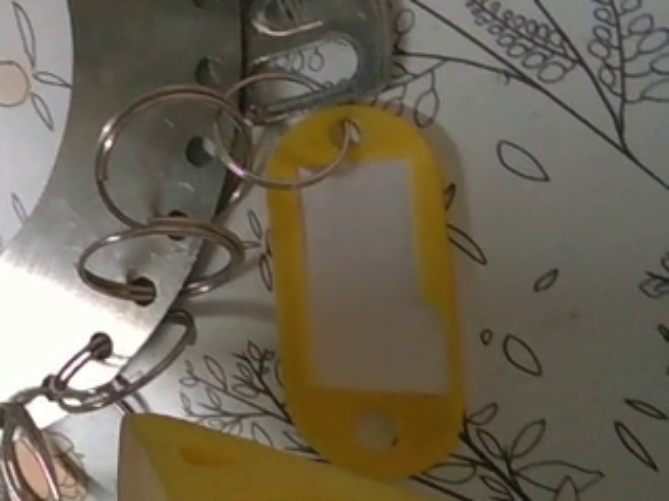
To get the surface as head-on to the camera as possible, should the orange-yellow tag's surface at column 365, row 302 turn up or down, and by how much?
turn it 9 degrees up

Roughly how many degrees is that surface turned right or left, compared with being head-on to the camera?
8 degrees left

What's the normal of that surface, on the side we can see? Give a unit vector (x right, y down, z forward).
(-0.17, 0.11, -0.98)

